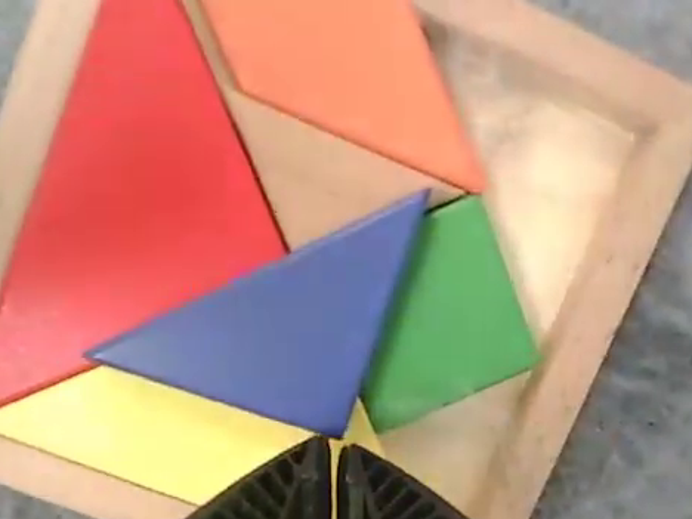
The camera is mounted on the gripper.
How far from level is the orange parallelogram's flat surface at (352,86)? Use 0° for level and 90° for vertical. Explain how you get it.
Normal (right, down, forward): (0.02, 0.03, -1.00)
Up: (0.05, 0.02, -1.00)
Result: 2°
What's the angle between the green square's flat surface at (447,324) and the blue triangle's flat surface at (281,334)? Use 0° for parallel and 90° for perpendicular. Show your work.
Normal (right, down, forward): (0.02, 0.00, -1.00)
Other normal: (-0.02, -0.04, -1.00)
Result: 3°
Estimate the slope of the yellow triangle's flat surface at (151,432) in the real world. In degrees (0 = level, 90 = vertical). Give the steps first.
Normal (right, down, forward): (0.02, -0.02, -1.00)
Up: (0.05, 0.02, -1.00)
Result: 3°
